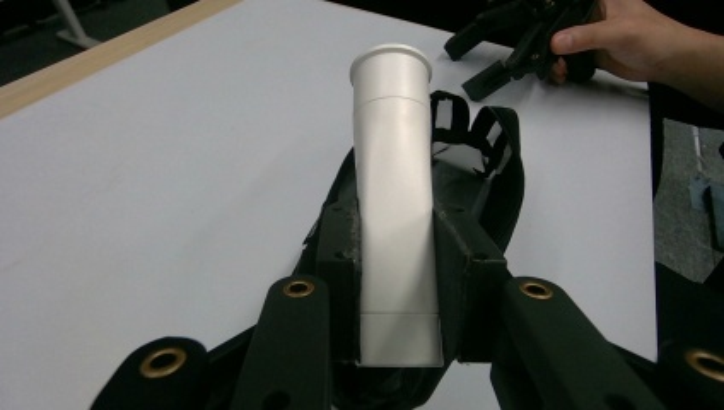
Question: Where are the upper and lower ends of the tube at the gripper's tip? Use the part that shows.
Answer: [390, 43] and [400, 367]

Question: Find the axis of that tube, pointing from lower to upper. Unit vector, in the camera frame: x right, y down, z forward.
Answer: (0.00, -0.94, 0.35)

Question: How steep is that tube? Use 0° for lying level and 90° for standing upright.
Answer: 21 deg.

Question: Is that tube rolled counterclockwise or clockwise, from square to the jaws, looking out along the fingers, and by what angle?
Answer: 0 deg.

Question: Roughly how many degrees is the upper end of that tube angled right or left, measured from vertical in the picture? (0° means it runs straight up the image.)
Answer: Left by 2 deg.

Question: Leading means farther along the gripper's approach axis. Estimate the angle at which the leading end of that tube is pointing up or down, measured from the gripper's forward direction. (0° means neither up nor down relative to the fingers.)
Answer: Up by 52 deg.

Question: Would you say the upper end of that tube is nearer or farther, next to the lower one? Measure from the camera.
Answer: Farther.

